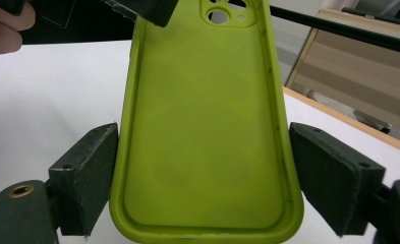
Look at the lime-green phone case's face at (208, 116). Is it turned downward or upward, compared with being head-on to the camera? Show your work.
Normal (right, down, forward): [0.07, -0.40, -0.91]
Result: Upward.
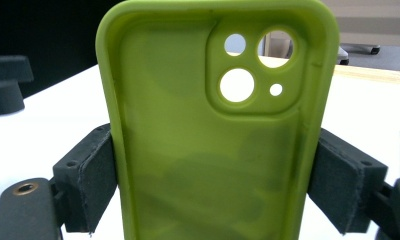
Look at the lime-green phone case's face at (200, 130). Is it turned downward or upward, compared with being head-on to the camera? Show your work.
Normal (right, down, forward): [0.00, 0.29, -0.96]
Result: Downward.
